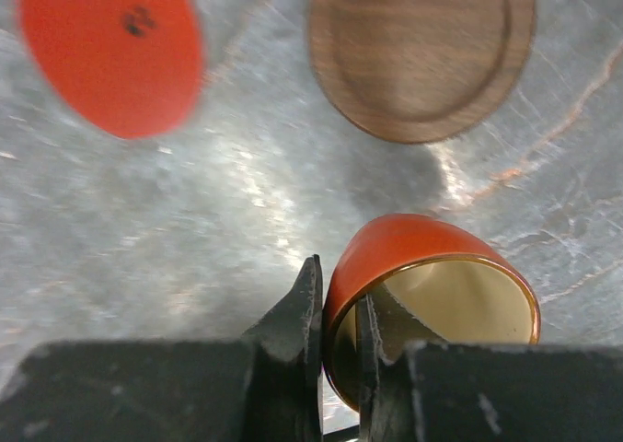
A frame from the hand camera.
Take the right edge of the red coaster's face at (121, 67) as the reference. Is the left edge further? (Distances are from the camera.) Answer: Yes.
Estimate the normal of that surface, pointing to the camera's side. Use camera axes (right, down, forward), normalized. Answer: (-0.13, 0.37, -0.92)
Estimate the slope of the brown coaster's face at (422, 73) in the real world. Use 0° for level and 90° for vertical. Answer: 1 degree.
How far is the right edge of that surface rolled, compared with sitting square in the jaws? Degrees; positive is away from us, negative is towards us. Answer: -3
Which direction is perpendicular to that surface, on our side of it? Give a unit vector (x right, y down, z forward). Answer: (-0.13, 0.35, -0.93)
